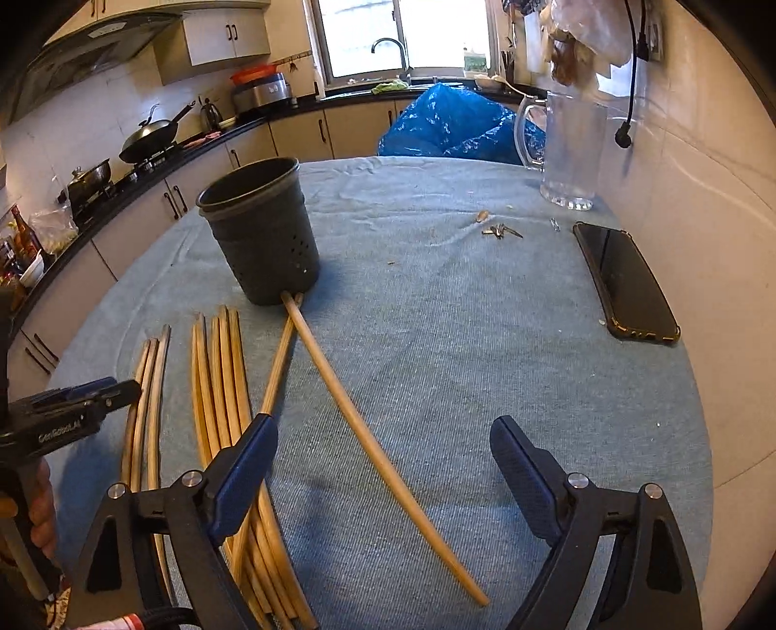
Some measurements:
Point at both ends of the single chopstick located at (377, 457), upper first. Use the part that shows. (284, 293) and (486, 606)
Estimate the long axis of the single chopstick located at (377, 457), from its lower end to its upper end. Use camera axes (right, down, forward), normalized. (-0.52, -0.60, 0.60)
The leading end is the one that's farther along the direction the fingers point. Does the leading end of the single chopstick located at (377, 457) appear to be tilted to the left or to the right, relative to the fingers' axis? Left.
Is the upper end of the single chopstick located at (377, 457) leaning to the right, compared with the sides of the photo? Nope.
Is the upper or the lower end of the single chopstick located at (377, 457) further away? Upper.
